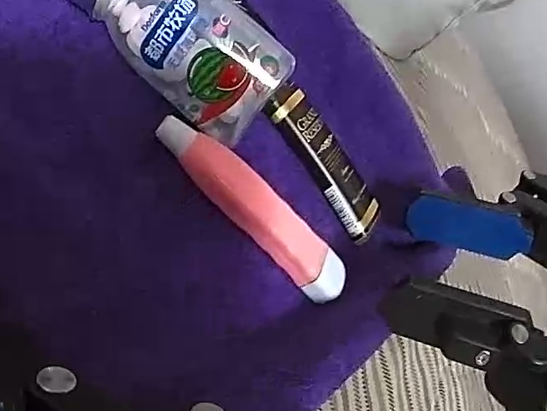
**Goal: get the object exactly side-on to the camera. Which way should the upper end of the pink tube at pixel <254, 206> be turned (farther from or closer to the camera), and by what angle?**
turn it farther from the camera by 18°

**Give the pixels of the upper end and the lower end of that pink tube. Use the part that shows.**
<162, 121> and <337, 296>

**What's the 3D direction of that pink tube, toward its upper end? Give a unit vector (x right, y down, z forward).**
x=-0.70, y=-0.64, z=-0.32

